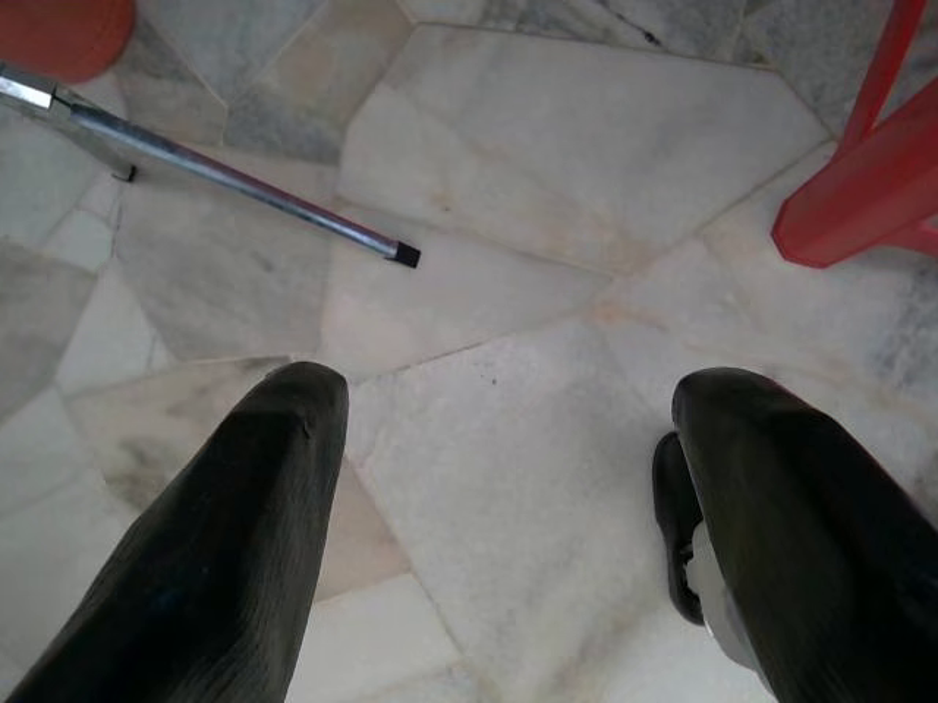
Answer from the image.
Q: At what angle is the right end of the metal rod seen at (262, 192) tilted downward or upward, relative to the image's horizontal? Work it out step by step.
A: Ends: right (419, 259); left (67, 107)
Result: 23 degrees down
